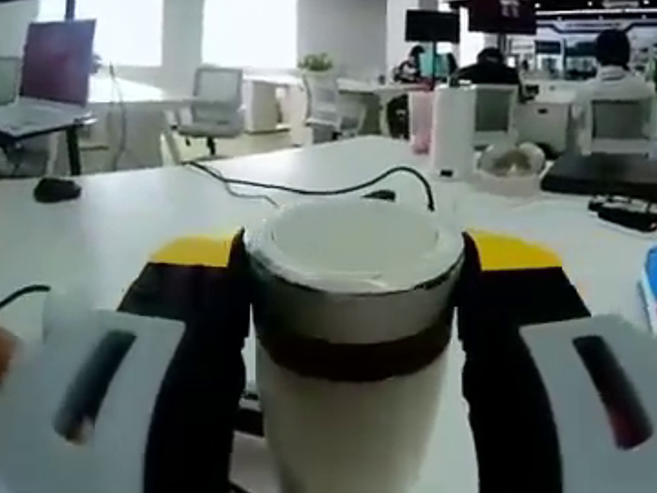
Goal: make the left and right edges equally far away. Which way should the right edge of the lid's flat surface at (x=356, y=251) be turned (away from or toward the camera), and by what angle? Turn it toward the camera by 5 deg
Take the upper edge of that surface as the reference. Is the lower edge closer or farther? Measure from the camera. Closer
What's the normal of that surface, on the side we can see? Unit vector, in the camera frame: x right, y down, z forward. [0.02, -0.79, -0.62]
